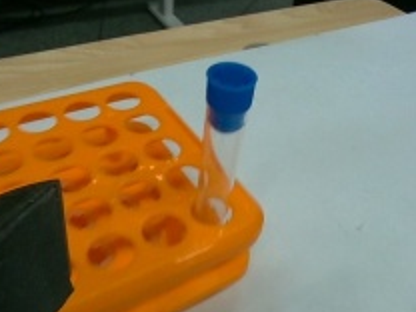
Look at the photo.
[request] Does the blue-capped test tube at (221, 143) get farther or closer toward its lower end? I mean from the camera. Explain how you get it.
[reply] Ends: lower (210, 223); upper (232, 62)
Axis, upper to lower (right, down, forward): [-0.08, 0.69, 0.72]
Result: farther
